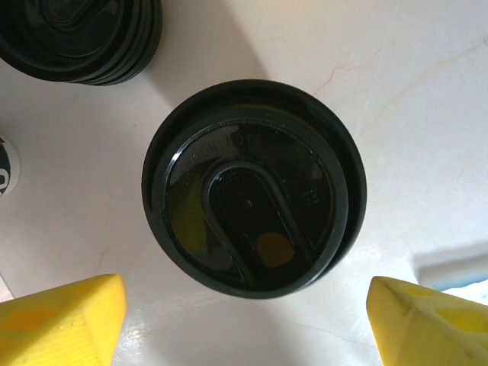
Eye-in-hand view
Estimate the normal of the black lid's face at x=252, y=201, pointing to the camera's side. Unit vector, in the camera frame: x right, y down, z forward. x=-0.16, y=0.29, z=-0.94
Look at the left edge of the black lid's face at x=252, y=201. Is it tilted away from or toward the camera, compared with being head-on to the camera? away
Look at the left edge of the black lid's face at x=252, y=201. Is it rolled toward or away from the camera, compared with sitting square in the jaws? away
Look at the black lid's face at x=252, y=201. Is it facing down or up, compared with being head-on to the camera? down
